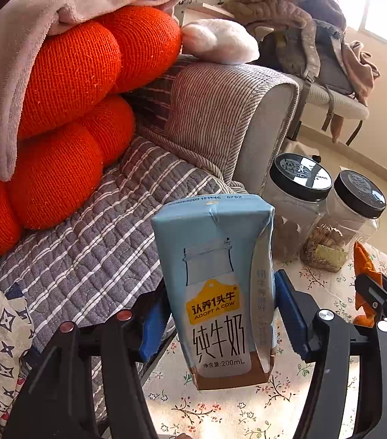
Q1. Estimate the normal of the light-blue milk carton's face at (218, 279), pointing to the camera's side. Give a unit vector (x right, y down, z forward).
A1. (-0.05, 0.19, -0.98)

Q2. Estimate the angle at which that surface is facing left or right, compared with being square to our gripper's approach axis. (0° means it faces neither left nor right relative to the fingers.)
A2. 5 deg right

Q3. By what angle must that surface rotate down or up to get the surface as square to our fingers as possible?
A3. turn it 3 deg down

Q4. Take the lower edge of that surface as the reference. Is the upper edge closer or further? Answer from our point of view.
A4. closer

